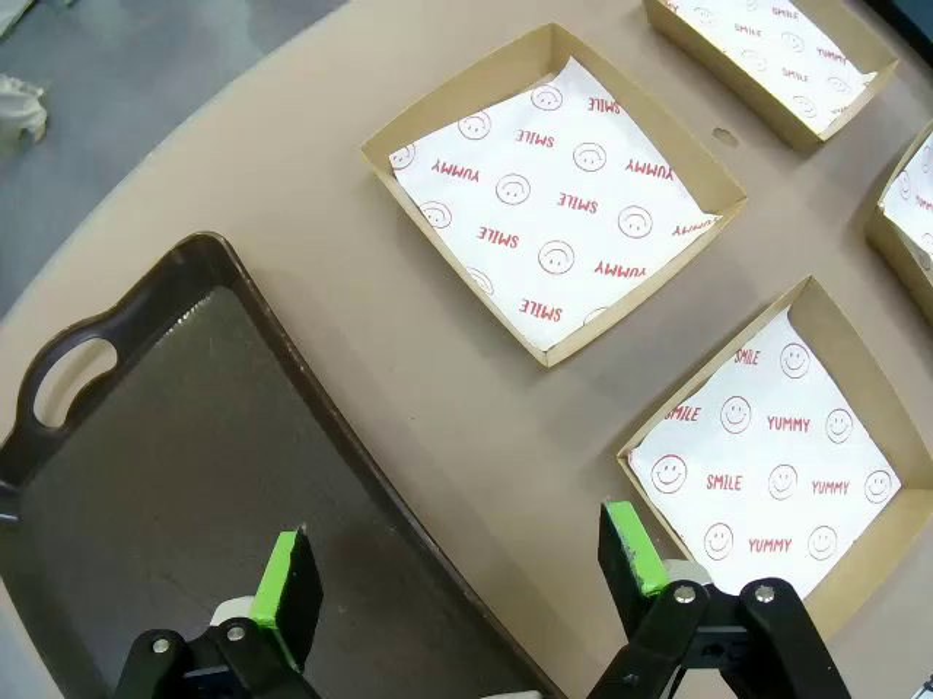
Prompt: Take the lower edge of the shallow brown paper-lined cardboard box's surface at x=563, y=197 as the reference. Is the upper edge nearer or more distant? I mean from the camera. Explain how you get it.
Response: Normal (right, down, forward): [-0.10, -0.17, -0.98]
Result: More distant

